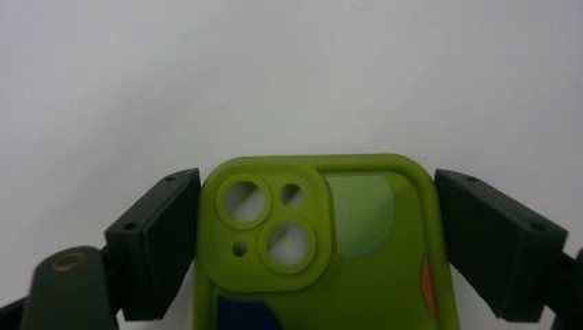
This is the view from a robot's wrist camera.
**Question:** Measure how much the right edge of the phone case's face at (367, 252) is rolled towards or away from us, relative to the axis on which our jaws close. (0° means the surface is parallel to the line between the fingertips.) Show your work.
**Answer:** Normal (right, down, forward): [0.00, -0.18, -0.98]
Line between the fingertips: [1.00, 0.00, 0.00]
Result: 0°

